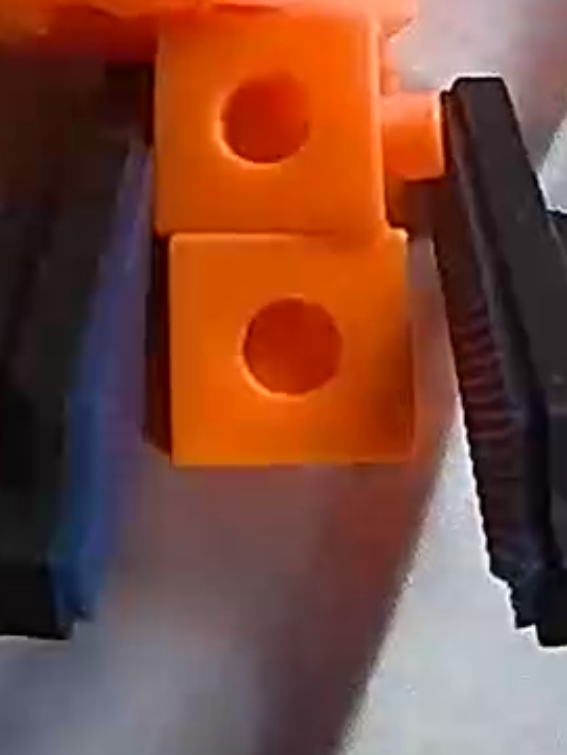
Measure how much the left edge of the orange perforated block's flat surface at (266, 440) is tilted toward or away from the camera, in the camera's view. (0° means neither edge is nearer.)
2 degrees toward

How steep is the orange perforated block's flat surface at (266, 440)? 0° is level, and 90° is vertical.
16 degrees

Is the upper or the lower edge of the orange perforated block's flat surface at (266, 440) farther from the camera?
lower

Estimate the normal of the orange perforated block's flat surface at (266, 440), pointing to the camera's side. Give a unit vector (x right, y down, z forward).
[0.05, 0.20, -0.98]

